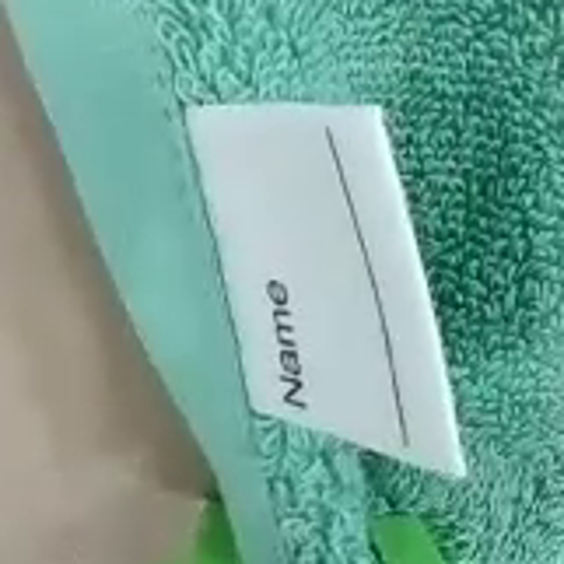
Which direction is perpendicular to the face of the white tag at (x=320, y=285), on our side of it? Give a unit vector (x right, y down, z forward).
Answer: [-0.46, 0.41, -0.79]
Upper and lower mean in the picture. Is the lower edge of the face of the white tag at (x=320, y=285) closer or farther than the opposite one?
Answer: Farther.
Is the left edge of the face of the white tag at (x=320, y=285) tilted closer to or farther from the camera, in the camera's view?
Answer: Farther from the camera.
